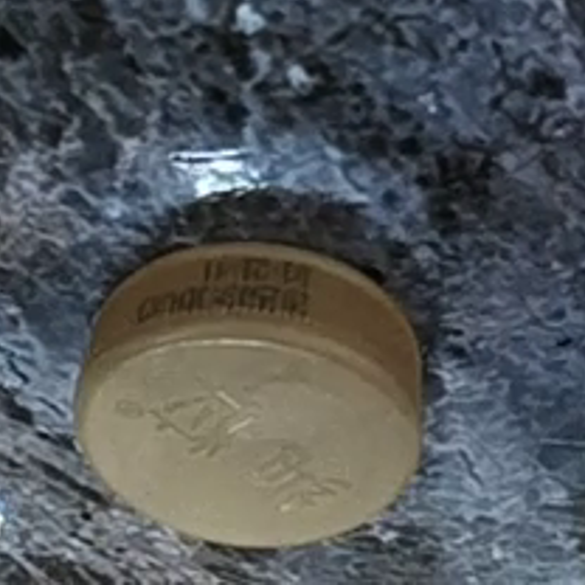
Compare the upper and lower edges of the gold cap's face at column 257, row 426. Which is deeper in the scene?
lower

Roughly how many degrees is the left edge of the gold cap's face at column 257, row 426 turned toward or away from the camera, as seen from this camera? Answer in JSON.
{"direction": "away", "degrees": 6}

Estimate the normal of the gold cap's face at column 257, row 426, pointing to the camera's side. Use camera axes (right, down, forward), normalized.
[-0.04, 0.60, -0.80]

